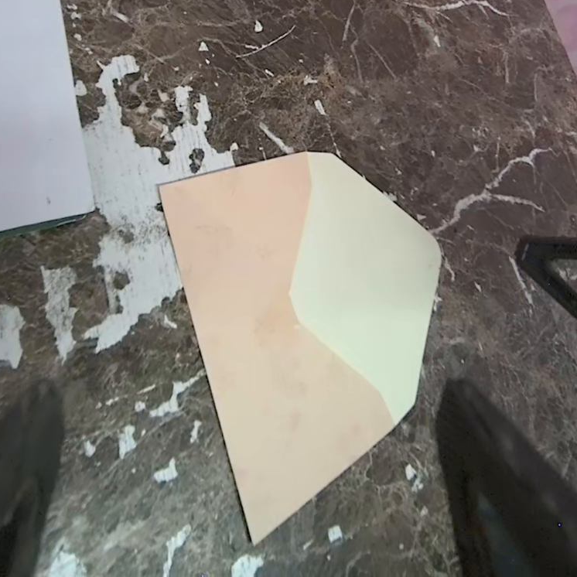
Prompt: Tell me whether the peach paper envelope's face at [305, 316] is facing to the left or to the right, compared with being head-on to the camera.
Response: right

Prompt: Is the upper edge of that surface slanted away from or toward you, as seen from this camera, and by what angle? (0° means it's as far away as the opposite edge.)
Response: away by 7°

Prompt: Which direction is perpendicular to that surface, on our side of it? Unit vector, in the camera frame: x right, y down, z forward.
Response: x=0.62, y=-0.13, z=-0.78

